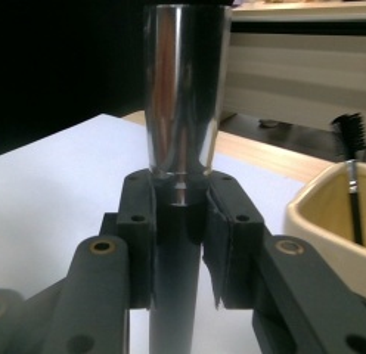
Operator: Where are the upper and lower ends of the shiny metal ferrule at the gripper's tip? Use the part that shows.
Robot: 178,3 and 185,204
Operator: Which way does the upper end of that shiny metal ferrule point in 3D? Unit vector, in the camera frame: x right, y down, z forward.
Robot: (-0.04, -0.94, -0.34)
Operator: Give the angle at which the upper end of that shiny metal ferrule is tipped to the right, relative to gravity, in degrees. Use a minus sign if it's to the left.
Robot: 1
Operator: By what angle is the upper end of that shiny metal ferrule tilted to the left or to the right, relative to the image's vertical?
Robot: To the left by 2°
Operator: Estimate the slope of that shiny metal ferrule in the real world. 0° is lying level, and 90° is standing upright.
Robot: 77°
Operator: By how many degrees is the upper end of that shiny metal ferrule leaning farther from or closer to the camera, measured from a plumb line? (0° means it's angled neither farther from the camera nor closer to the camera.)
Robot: Farther from the camera by 13°
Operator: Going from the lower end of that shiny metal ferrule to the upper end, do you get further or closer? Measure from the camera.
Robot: Closer
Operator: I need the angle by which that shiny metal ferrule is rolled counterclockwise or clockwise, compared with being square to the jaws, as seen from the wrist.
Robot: Counterclockwise by 4°
